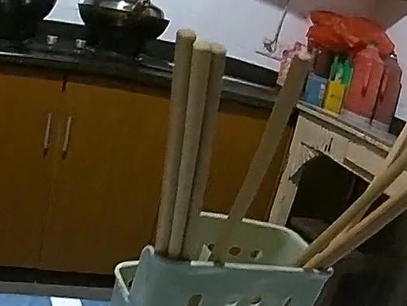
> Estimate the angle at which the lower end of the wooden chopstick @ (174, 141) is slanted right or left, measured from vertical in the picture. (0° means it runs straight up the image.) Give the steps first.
Ends: lower (159, 254); upper (185, 28)
Result: Left by 6 degrees.
